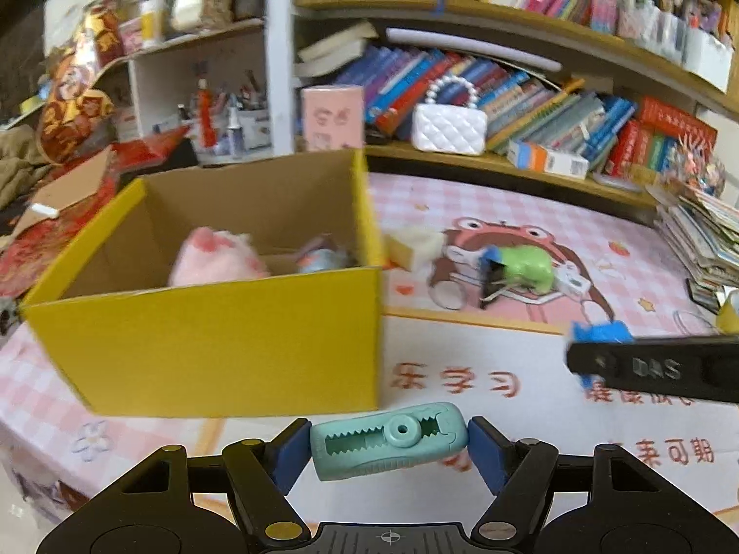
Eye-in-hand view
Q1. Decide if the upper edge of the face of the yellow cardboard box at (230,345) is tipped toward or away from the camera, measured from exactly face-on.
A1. toward the camera

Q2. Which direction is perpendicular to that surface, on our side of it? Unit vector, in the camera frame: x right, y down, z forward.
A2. (0.07, 0.59, -0.80)

